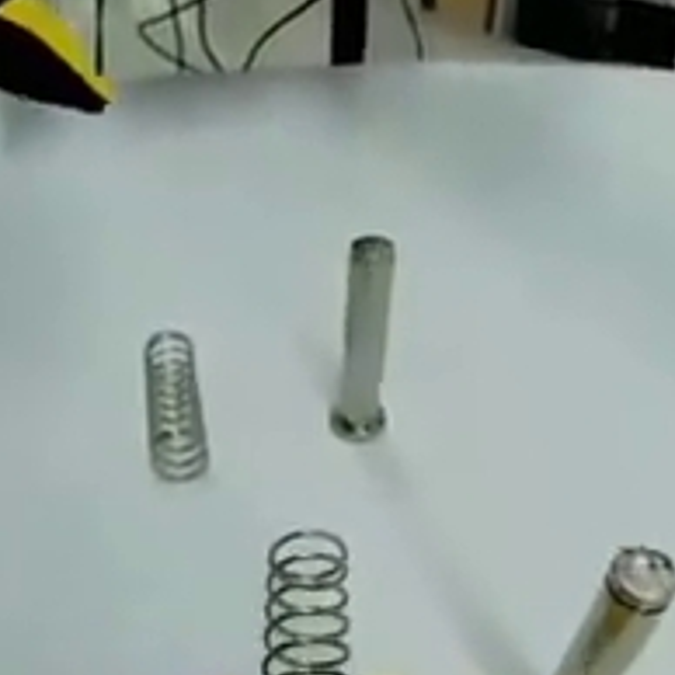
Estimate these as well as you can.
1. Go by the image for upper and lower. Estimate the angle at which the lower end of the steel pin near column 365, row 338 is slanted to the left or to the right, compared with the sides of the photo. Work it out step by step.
Ends: lower column 354, row 440; upper column 375, row 237
Result: Left by 6 deg
